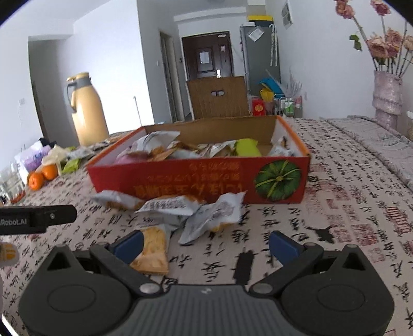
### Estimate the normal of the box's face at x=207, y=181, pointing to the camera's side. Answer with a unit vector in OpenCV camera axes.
(-0.16, 0.49, -0.85)

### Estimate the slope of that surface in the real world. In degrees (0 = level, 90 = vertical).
88 degrees

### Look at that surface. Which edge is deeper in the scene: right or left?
the left edge

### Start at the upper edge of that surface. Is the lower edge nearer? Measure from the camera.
nope

